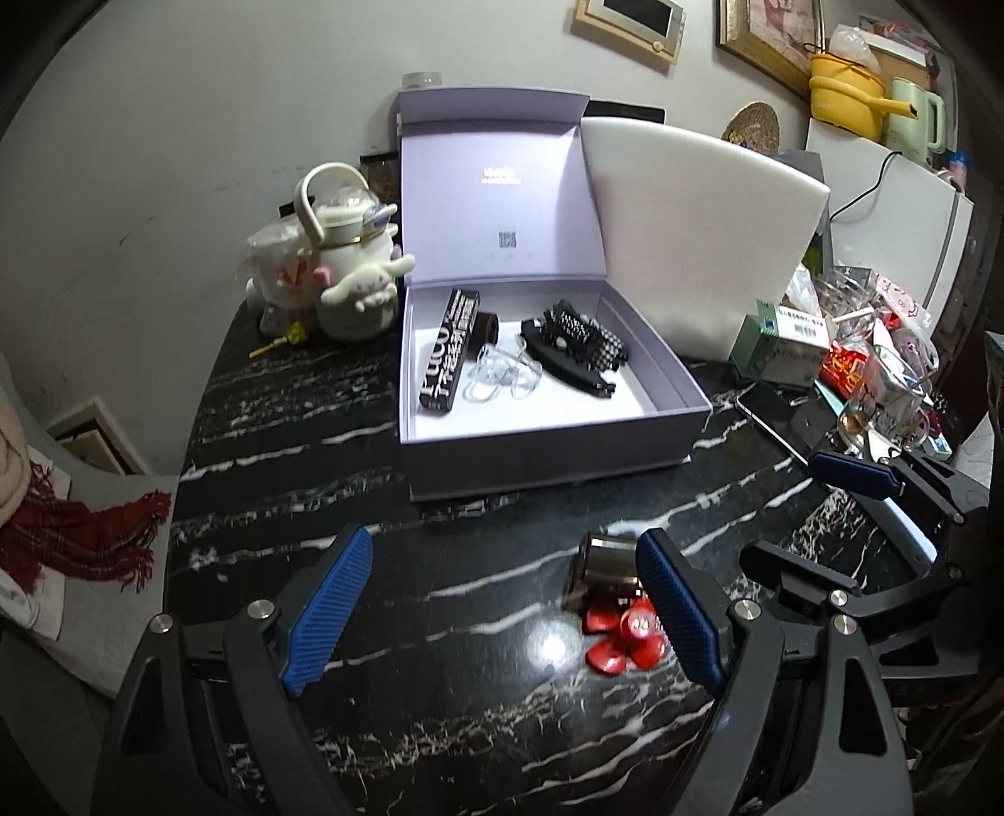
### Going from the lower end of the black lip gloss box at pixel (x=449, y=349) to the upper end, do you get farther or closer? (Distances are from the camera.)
farther

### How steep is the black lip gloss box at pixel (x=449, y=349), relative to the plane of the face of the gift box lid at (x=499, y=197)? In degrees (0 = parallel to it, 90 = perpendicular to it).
23°

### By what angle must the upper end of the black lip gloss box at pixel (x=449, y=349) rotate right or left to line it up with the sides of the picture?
turn it 15° left

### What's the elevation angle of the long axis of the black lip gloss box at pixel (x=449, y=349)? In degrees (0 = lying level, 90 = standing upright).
25°

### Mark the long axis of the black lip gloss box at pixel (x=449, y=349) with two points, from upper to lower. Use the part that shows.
(x=466, y=288) and (x=433, y=411)

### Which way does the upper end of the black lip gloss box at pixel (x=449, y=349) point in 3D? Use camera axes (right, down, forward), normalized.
[0.18, -0.91, 0.37]

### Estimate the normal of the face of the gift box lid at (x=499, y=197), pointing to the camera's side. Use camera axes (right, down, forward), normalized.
[0.14, 0.05, -0.99]

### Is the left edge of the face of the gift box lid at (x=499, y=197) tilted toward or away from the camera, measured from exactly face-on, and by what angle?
9° toward the camera

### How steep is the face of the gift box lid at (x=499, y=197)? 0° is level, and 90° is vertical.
51°

